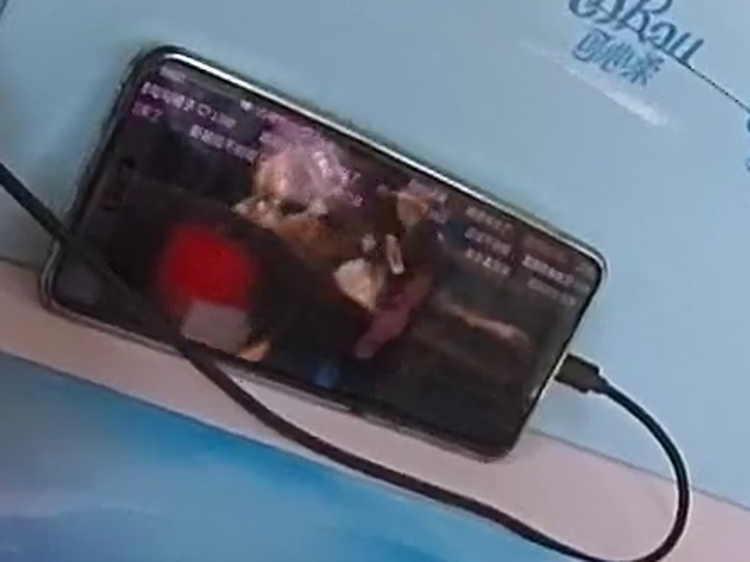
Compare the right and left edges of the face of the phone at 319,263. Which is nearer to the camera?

the left edge

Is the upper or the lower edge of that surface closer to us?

the upper edge

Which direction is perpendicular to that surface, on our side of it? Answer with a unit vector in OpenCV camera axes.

(0.42, 0.30, -0.86)

